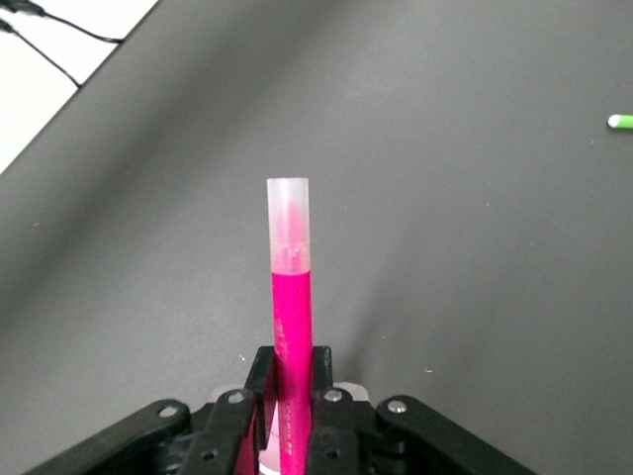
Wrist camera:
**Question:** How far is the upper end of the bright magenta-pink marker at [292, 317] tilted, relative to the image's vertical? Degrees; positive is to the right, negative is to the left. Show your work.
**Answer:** Ends: upper [288, 178]; lower [297, 474]
Result: -2

